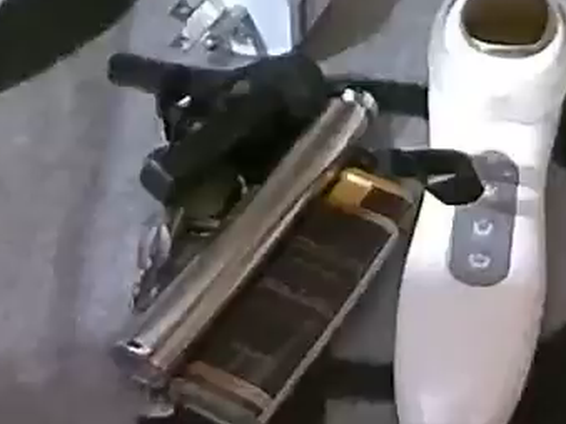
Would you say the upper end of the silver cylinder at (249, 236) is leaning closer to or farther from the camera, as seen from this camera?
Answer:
farther
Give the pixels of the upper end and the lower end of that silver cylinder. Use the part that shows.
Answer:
(364, 94) and (126, 371)
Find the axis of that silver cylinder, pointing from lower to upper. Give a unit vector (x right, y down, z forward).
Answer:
(0.52, -0.68, 0.52)
